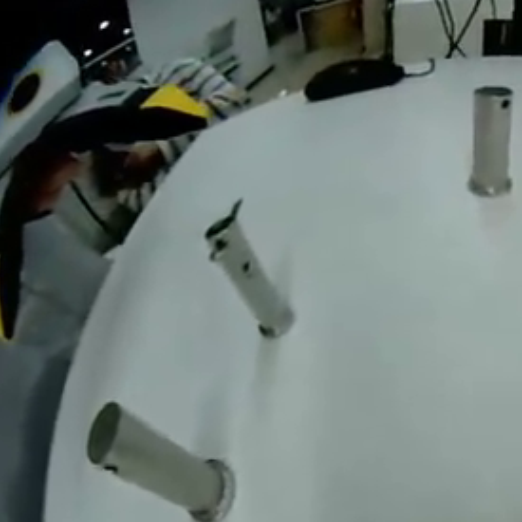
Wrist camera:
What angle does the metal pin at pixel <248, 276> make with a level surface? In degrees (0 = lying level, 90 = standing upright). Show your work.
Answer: Ends: lower <285, 331>; upper <213, 220>
Axis, upper to lower (right, down, forward): [0.46, 0.70, 0.55]
Up: [-0.43, -0.72, -0.54]
Result: 88°.
